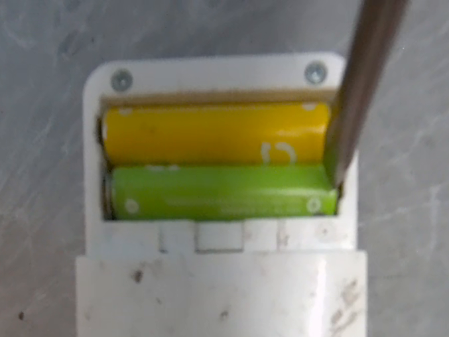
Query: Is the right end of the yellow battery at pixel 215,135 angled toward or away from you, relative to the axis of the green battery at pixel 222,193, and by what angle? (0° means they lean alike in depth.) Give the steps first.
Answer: Ends: right 328,133; left 102,138
Axis, left to right (right, down, forward): x=1.00, y=-0.01, z=-0.09
Other ends: right 337,193; left 107,193
Other axis, left to right: x=1.00, y=0.00, z=-0.07
Result: Toward by 1°.
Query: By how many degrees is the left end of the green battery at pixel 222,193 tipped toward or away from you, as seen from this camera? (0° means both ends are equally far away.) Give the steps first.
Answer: Ends: left 107,193; right 337,193
Axis, right to left (right, down, forward): x=-1.00, y=0.00, z=0.07
Result: Away by 4°.
